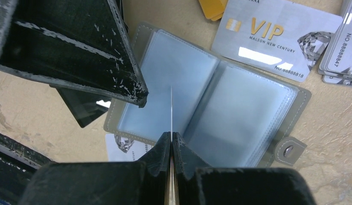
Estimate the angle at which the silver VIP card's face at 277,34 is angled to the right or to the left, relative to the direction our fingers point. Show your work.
Normal (right, down, forward): [-0.13, 0.29, -0.95]
Fingers: [-0.01, -0.72, 0.70]
Result: 9 deg left.
